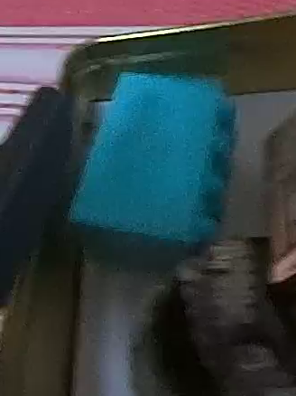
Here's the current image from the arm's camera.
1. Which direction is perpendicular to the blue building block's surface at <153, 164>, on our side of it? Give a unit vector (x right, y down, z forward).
x=-0.12, y=-0.49, z=-0.86
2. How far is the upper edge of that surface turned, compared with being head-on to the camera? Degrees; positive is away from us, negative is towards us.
33
